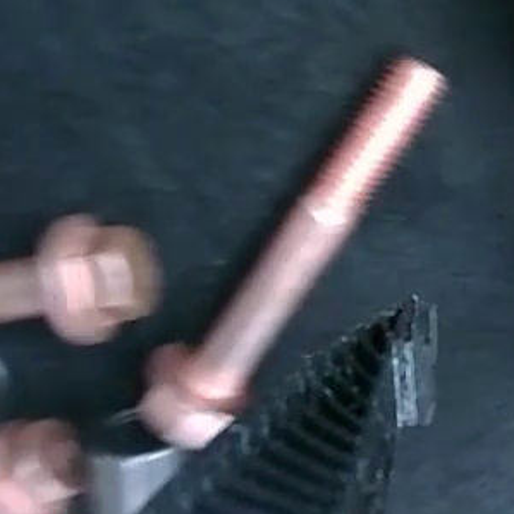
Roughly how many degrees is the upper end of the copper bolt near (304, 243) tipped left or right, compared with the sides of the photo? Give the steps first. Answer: Ends: upper (428, 65); lower (166, 439)
Result: 35 deg right
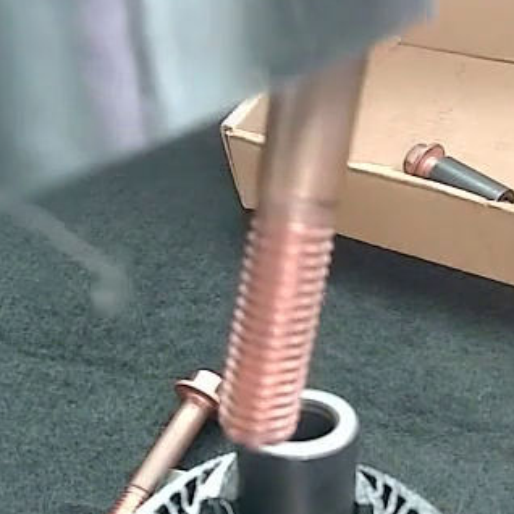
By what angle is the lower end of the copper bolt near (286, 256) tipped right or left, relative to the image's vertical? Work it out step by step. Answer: Ends: lower (257, 448); upper (317, 50)
Result: 9 deg left
